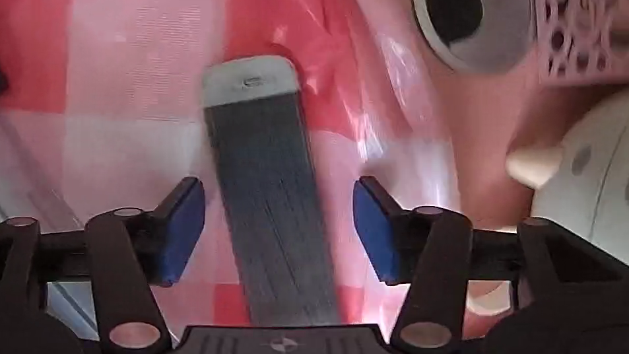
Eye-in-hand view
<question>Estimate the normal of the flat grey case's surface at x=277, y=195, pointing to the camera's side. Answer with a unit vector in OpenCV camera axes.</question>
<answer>x=0.10, y=0.14, z=-0.98</answer>
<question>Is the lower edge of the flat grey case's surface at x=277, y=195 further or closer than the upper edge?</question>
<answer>further</answer>
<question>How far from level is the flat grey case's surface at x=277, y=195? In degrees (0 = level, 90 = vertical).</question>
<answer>6 degrees</answer>
